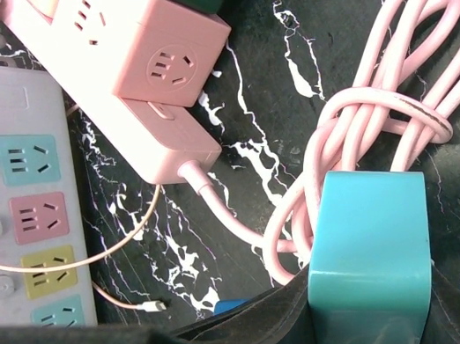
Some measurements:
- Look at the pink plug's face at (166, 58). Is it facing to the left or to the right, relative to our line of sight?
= To the right.
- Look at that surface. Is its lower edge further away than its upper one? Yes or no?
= Yes.
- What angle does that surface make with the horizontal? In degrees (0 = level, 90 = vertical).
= 84°.
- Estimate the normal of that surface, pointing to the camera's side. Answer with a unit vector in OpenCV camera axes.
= (0.57, 0.60, -0.56)
